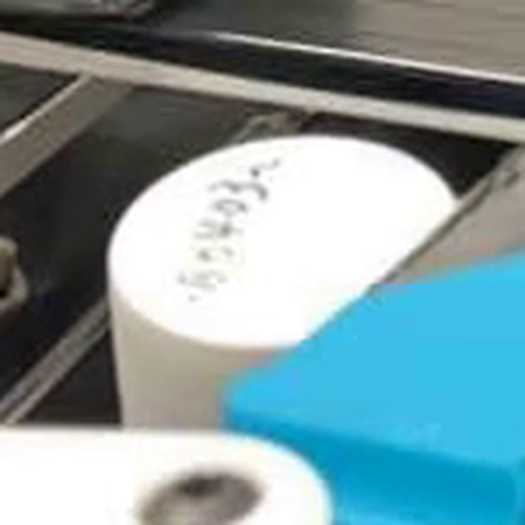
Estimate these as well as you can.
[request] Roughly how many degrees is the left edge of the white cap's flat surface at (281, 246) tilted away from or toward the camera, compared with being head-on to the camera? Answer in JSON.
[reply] {"direction": "away", "degrees": 6}
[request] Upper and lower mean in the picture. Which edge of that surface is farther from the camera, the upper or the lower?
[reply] The upper edge.
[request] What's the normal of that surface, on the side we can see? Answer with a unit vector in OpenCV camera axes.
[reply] [-0.07, -0.77, -0.63]
